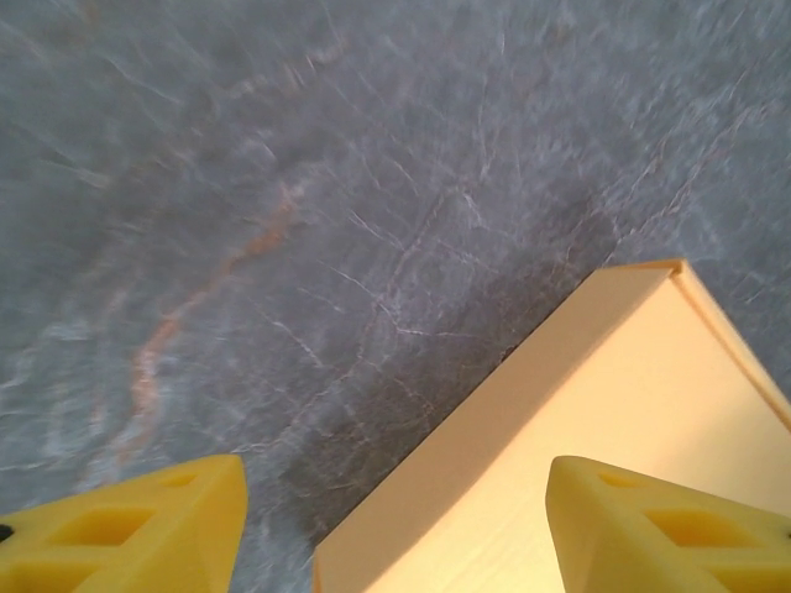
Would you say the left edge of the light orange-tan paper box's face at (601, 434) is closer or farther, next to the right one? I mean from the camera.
closer
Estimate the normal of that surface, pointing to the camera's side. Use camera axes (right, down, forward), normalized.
x=0.21, y=-0.03, z=-0.98
